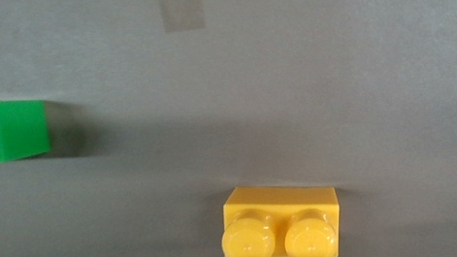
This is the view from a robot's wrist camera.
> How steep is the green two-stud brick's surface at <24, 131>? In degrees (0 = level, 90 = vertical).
88°.
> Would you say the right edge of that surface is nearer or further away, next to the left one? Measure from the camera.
Further away.
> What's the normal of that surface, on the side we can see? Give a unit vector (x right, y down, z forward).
(0.97, -0.10, -0.21)
